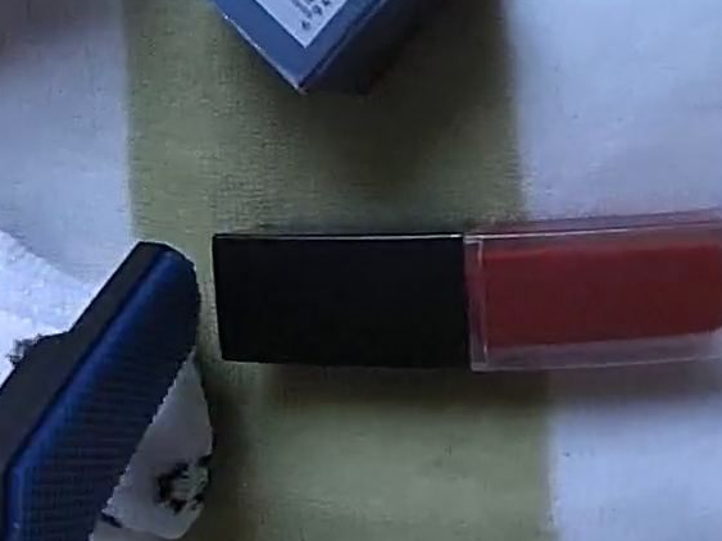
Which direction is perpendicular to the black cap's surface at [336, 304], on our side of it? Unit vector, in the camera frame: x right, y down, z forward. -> (-0.29, 0.23, -0.93)
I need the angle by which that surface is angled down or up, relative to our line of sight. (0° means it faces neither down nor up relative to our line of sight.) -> 16 degrees down
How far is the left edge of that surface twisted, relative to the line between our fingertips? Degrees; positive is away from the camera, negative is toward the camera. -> 5
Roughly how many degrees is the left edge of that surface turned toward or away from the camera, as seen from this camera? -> 20 degrees away
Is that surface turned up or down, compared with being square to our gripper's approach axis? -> up
